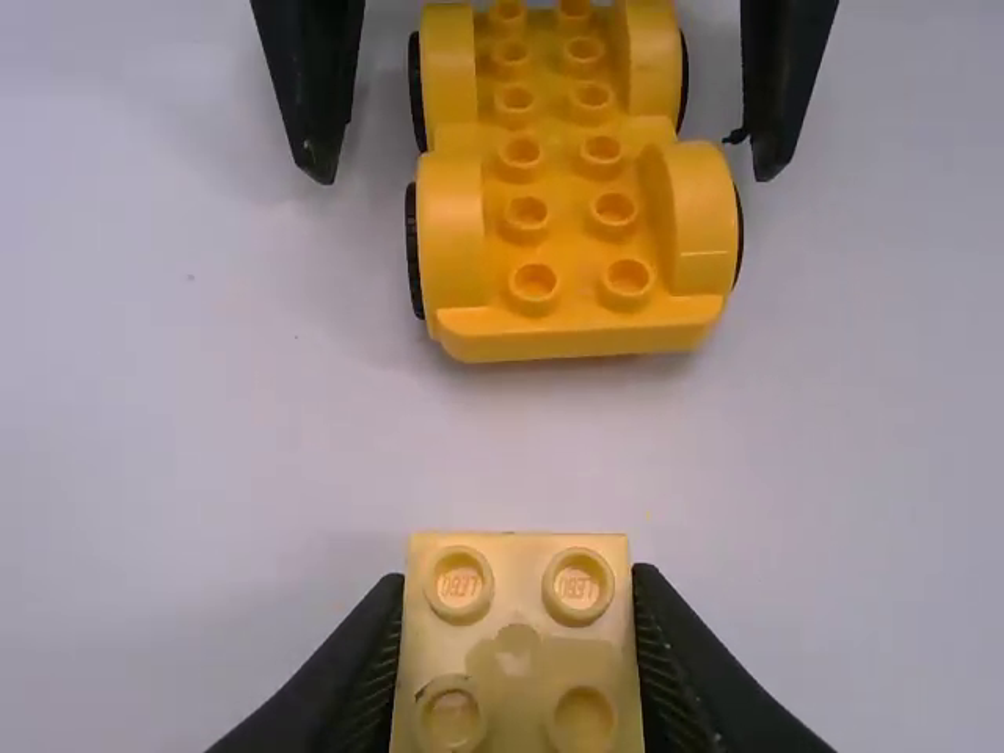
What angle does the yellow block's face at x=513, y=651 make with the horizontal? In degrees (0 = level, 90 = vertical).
3°
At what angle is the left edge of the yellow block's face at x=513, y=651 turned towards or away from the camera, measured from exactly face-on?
away from the camera by 2°
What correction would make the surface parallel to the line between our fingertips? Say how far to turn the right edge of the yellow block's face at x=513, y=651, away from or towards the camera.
turn it away from the camera by 1°
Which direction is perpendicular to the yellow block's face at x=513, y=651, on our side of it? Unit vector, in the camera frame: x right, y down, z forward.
[-0.04, -0.43, -0.90]
